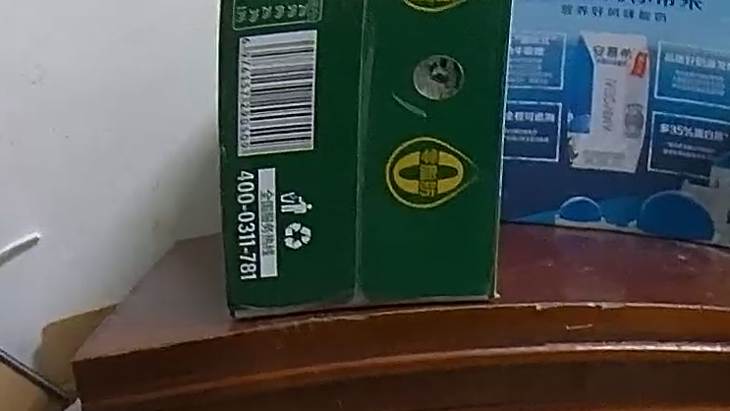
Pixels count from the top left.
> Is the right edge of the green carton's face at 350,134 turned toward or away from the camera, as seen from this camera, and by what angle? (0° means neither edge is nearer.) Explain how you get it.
Normal (right, down, forward): x=0.02, y=0.08, z=-1.00
Result: 0°
